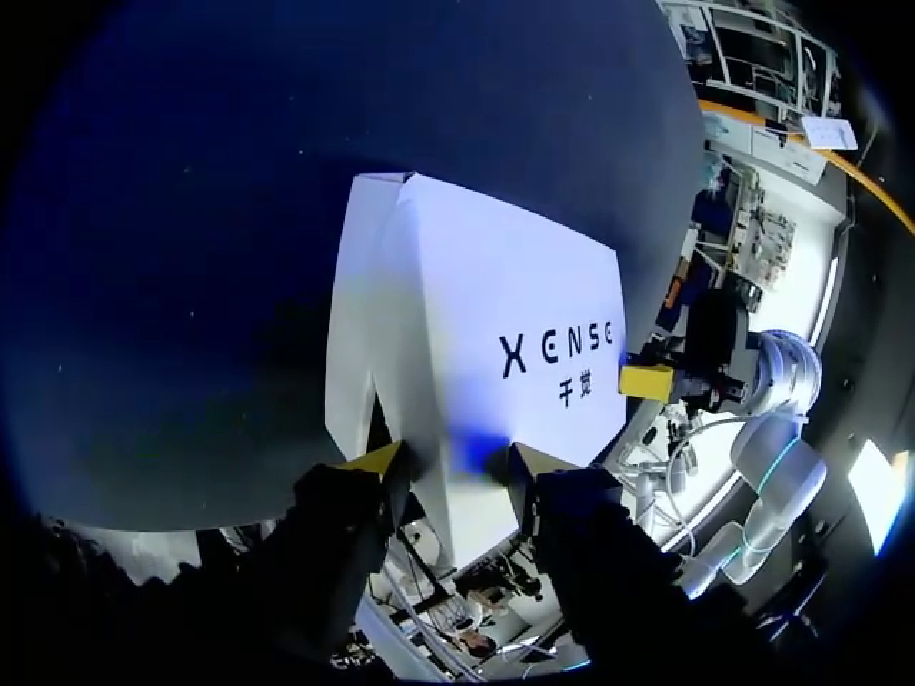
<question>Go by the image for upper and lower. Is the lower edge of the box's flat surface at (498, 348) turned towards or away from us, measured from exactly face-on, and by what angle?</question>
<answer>away by 2 degrees</answer>
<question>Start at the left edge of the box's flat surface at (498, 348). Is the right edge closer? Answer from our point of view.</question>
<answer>no</answer>
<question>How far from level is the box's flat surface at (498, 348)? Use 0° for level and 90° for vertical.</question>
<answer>27 degrees</answer>
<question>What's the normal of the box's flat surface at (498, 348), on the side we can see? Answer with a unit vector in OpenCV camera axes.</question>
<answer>(0.67, 0.01, -0.74)</answer>
